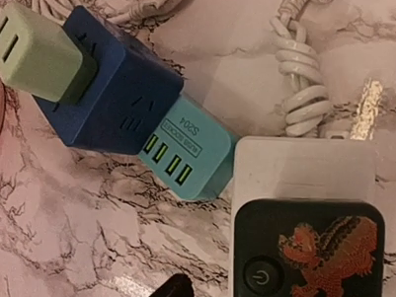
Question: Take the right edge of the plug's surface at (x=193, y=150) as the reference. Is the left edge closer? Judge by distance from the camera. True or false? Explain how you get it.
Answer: Normal (right, down, forward): x=-0.43, y=-0.13, z=-0.90
Result: False

